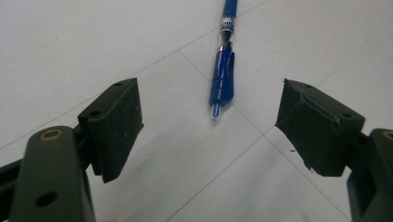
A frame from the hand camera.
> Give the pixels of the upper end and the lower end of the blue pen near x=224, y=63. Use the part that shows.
x=230, y=0 and x=218, y=120
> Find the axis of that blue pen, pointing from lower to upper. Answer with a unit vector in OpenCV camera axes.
x=0.14, y=-0.89, z=0.43
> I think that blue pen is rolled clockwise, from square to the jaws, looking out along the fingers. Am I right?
yes
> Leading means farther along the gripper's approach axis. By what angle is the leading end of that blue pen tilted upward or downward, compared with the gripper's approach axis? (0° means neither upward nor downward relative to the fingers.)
47 degrees upward
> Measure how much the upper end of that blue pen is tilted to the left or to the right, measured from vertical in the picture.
6 degrees to the right
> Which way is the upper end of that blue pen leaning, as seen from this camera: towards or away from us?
away from us
